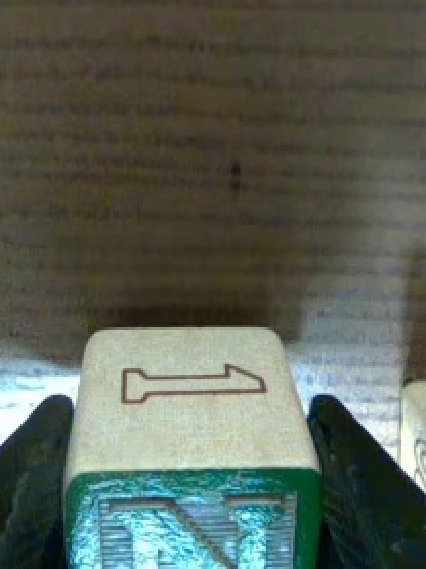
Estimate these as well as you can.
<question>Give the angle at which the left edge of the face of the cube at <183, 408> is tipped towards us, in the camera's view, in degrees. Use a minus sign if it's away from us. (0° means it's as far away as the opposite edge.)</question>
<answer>1</answer>
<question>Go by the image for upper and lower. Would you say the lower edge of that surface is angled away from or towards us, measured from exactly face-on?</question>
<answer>Towards us</answer>
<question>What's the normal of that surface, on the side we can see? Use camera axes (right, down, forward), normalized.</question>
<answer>[0.03, -0.88, -0.48]</answer>
